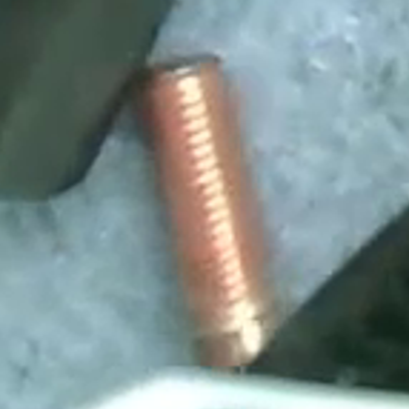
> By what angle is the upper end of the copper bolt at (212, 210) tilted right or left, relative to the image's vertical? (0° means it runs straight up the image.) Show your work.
Ends: upper (185, 60); lower (241, 366)
Result: 10° left
